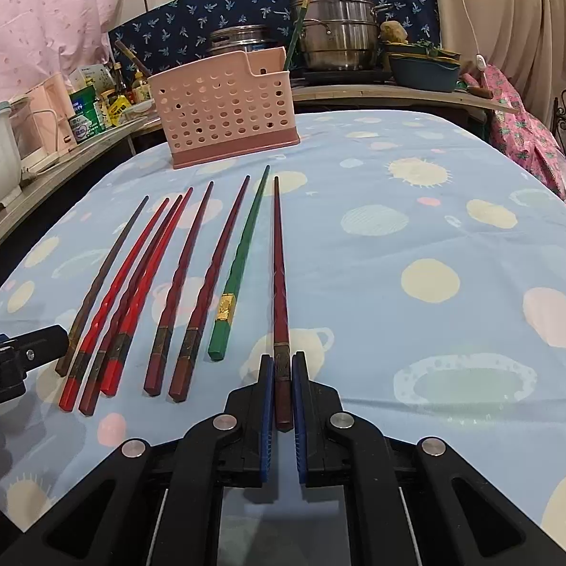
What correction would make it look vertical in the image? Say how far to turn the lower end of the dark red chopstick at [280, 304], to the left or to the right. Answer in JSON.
{"turn": "left", "degrees": 2}
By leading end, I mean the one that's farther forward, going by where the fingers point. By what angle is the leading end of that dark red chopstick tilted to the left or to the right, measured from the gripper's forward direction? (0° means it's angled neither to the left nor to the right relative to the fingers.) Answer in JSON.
{"direction": "left", "degrees": 2}
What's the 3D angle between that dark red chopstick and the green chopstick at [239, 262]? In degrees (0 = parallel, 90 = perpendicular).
5°
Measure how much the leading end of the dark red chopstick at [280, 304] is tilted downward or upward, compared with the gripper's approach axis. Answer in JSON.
{"direction": "up", "degrees": 29}
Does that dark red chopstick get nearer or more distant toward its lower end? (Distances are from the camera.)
nearer
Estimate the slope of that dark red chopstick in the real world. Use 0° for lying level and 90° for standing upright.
1°
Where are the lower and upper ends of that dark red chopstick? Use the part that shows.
[284, 431] and [276, 176]
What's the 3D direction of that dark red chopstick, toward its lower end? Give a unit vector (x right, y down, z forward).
x=0.03, y=0.66, z=-0.75
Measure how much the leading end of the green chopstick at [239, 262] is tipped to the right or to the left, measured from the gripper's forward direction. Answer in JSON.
{"direction": "right", "degrees": 4}
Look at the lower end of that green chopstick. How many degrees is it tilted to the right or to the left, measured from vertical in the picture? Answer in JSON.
{"direction": "left", "degrees": 16}
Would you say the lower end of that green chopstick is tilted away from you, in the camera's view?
no
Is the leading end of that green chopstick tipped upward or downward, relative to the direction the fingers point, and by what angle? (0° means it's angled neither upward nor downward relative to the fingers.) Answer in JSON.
{"direction": "up", "degrees": 29}
